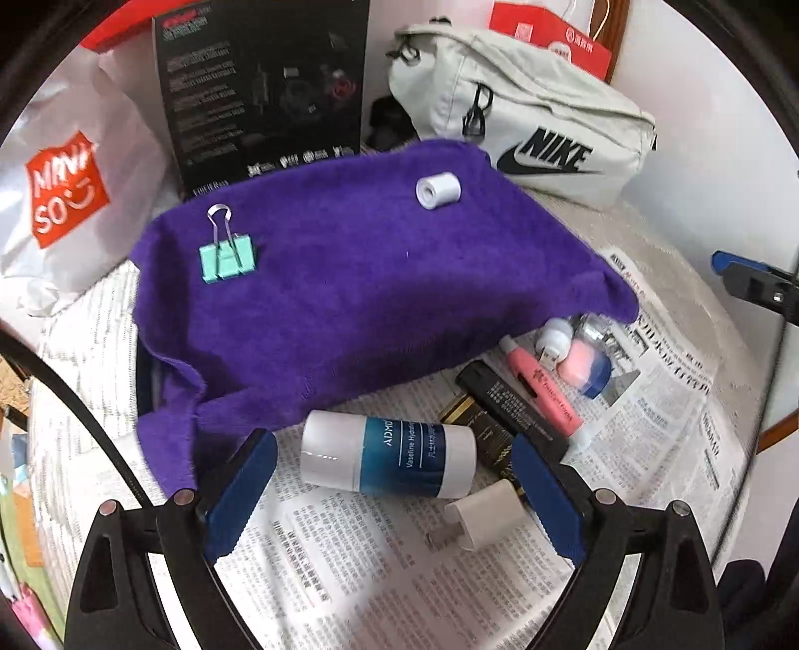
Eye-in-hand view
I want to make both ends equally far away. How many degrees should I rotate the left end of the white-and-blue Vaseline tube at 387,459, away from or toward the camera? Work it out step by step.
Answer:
Ends: left 300,444; right 476,468
Axis, right to left (right, down, forward): [-0.99, -0.15, -0.02]
Result: turn it away from the camera by 3°
